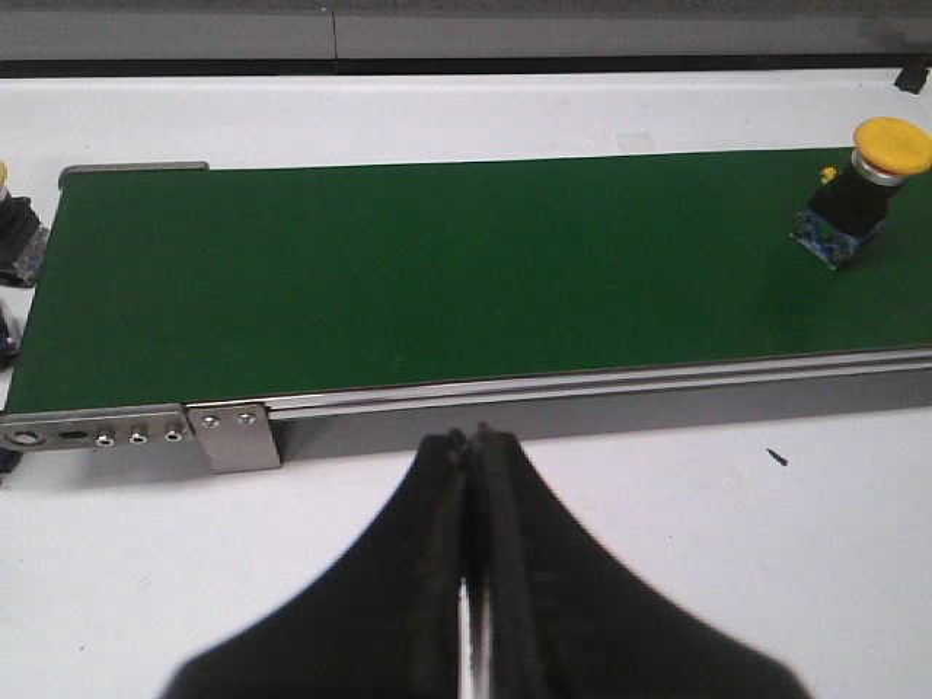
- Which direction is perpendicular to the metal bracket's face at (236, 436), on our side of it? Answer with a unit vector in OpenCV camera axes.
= x=0.15, y=0.83, z=-0.53
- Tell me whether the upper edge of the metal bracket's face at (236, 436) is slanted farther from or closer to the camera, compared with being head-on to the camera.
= Closer
